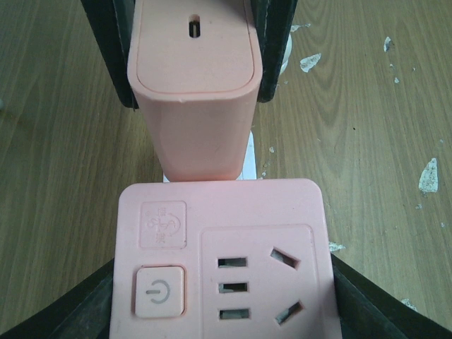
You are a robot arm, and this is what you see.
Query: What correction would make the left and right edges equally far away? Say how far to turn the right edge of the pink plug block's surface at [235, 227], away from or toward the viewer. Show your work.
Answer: Normal (right, down, forward): x=0.06, y=-0.32, z=-0.95
Result: turn it 5° toward the viewer
